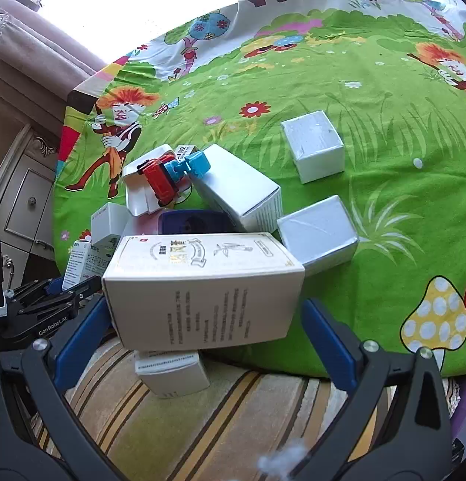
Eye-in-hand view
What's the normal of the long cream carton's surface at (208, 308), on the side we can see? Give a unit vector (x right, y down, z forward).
[0.23, 0.38, -0.89]

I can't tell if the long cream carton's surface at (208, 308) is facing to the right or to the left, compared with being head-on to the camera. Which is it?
To the right

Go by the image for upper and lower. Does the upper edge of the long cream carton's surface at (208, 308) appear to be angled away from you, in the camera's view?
No

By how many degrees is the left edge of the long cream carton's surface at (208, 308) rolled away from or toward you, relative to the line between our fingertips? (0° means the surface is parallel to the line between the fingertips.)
Toward me by 7°

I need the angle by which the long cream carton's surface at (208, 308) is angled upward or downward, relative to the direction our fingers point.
Downward by 5°

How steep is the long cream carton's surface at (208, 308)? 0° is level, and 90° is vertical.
57°

